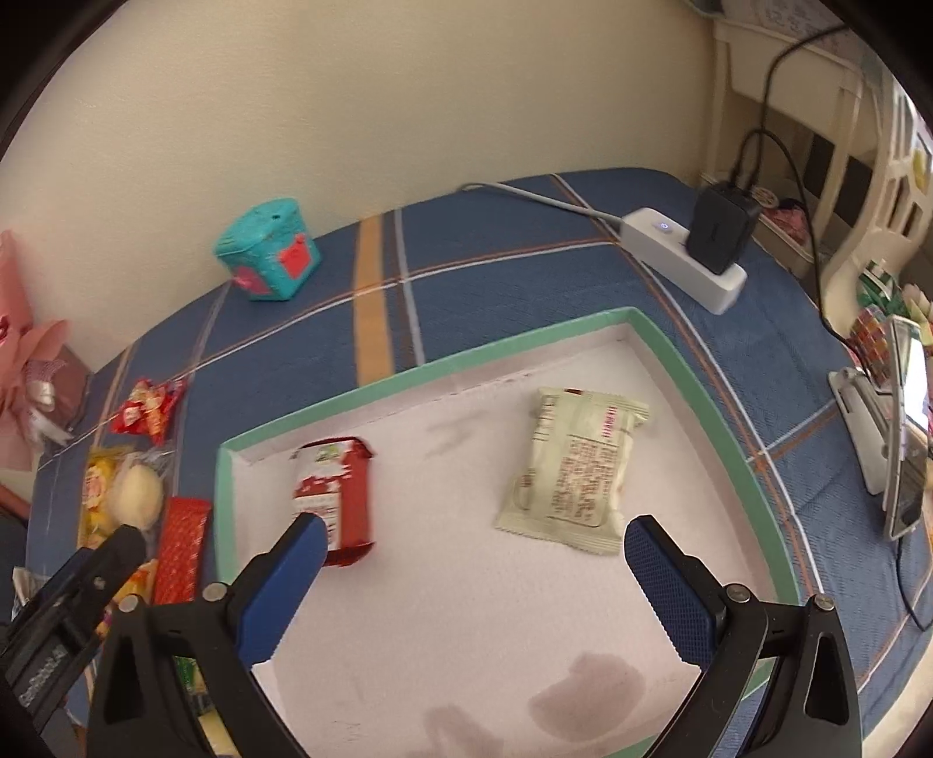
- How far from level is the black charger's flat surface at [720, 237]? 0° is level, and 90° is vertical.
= 89°.
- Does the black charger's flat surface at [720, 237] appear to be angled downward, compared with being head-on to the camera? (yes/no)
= Yes.
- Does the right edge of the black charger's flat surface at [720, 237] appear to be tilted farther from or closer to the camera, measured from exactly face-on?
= Closer to the camera.
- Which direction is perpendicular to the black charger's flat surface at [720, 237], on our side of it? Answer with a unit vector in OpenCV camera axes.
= x=-0.78, y=0.57, z=-0.27
